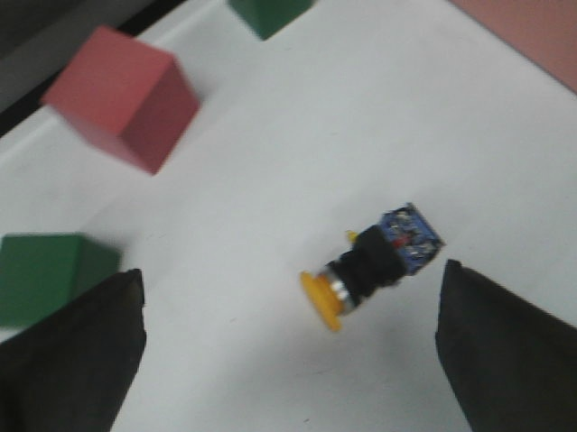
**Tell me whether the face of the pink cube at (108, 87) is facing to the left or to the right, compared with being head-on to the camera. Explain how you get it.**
Normal (right, down, forward): [-0.09, -0.29, -0.95]
Result: left

